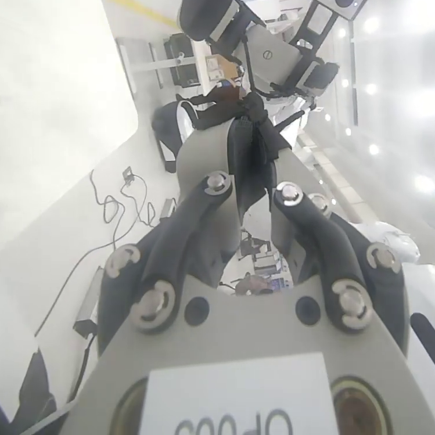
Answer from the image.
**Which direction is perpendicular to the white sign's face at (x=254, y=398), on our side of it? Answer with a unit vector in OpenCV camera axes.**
[-0.10, -0.67, -0.74]

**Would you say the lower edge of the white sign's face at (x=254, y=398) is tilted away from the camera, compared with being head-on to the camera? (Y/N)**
N

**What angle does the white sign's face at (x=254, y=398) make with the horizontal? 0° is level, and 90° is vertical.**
83 degrees

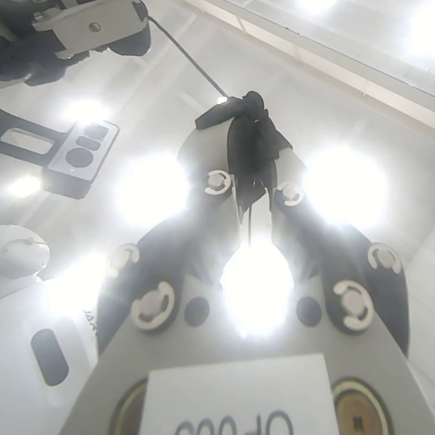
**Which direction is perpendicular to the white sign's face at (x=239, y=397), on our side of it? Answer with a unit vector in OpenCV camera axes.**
[-0.14, -0.52, -0.84]

